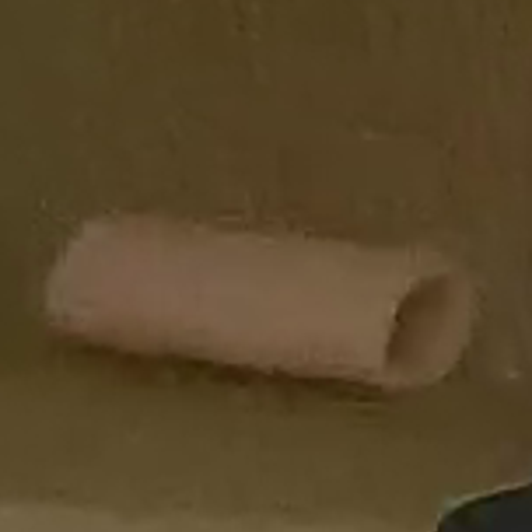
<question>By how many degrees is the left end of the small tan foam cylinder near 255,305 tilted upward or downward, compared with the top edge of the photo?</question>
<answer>Up by 9 deg</answer>
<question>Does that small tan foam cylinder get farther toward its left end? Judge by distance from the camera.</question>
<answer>Yep</answer>
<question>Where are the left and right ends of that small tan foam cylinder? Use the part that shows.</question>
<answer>40,269 and 472,337</answer>
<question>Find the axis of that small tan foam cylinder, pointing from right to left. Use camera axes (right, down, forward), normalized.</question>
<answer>[-0.81, -0.10, 0.58]</answer>
